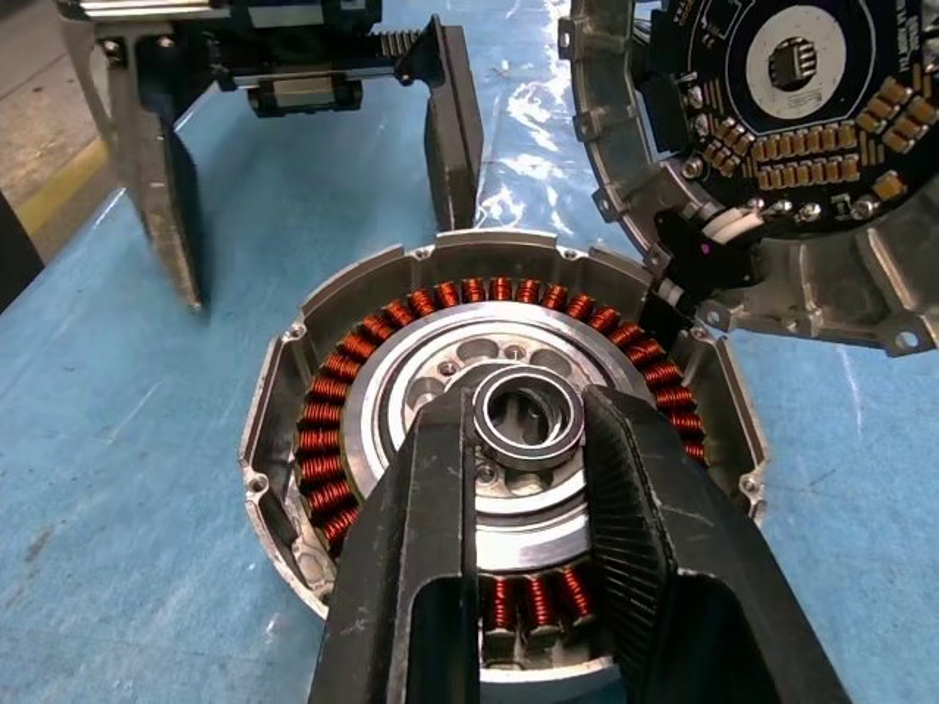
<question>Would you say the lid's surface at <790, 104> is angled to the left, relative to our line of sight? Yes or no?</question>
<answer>yes</answer>
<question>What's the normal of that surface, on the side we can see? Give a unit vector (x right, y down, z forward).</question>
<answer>[-0.78, 0.33, -0.53]</answer>
